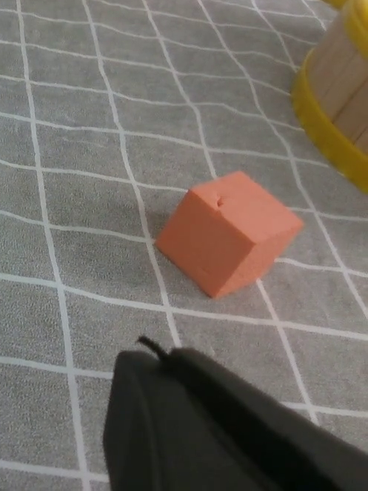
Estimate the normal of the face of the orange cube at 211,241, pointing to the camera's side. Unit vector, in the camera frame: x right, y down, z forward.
x=-0.61, y=0.26, z=-0.75
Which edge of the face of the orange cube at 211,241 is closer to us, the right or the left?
The right edge
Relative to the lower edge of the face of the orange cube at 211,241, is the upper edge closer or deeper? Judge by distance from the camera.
Closer
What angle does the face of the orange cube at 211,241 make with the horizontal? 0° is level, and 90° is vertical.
90 deg
